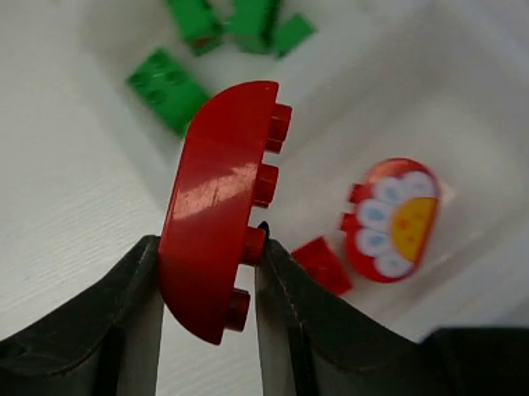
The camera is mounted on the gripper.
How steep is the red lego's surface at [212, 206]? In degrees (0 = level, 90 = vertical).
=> 8°.
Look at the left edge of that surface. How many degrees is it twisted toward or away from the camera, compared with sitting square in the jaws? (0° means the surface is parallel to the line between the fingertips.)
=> 8° away.
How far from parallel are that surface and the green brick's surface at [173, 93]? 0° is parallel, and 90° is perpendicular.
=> 2°.
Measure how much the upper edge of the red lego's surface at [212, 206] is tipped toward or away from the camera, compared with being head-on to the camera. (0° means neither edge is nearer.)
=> 5° away.
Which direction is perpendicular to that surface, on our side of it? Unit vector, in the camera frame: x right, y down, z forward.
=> [-0.05, -0.11, -0.99]
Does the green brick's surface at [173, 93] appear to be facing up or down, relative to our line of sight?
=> Up.
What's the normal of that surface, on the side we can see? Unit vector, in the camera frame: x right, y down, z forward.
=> [-0.09, -0.10, -0.99]
